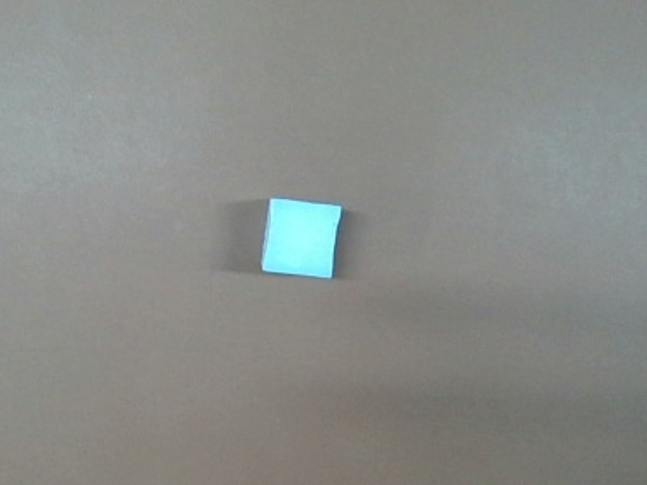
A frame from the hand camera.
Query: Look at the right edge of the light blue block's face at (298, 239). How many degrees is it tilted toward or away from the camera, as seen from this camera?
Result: 1° away from the camera.
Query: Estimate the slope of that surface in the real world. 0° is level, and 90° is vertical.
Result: 5°.
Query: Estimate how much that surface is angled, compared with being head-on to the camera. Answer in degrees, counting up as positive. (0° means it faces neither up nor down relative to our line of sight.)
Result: 3
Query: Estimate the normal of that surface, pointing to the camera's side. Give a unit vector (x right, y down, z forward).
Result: x=0.06, y=-0.05, z=-1.00
